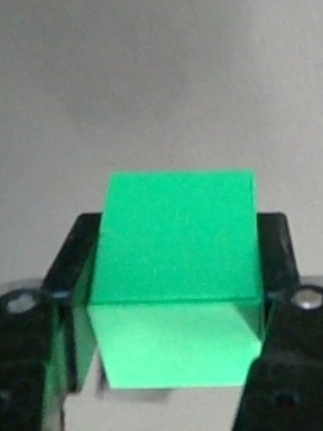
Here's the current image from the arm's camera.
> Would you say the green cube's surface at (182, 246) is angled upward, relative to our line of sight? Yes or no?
yes
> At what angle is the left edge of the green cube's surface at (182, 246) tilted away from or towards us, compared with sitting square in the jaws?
towards by 1°
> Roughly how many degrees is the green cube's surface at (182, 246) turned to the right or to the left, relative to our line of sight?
left by 3°
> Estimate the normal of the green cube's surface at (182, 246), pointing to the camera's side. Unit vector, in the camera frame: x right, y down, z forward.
[-0.07, -0.63, -0.77]
